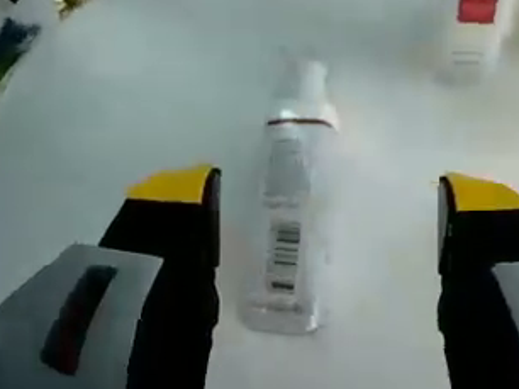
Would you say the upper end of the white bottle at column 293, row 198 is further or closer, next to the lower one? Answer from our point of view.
Further
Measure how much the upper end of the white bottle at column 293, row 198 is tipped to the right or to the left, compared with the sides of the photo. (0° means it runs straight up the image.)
6 degrees right
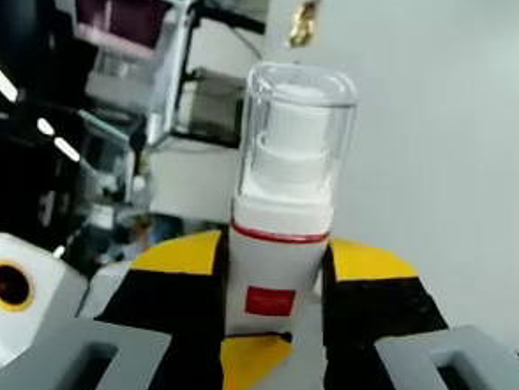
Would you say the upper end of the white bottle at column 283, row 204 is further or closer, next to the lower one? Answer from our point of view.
Closer
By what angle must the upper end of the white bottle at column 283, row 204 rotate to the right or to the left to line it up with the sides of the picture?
Turn it 10 degrees left
